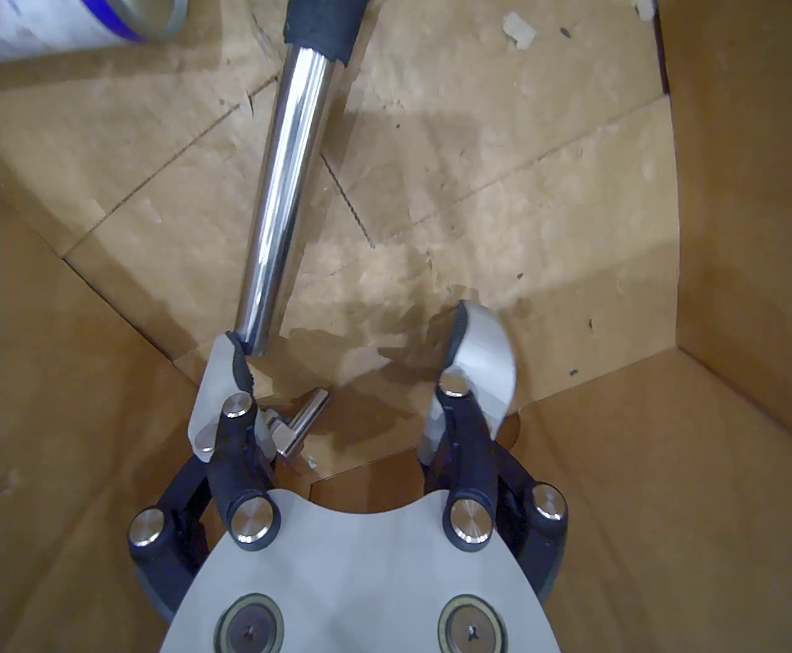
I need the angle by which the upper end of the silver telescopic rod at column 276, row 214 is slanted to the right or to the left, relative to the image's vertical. Right by 12 deg
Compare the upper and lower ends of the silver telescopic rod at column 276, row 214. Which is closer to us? Upper
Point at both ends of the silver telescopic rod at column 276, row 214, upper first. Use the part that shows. column 311, row 50 and column 249, row 354
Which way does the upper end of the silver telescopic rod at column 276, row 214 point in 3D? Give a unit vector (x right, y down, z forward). (0.37, -0.80, -0.47)
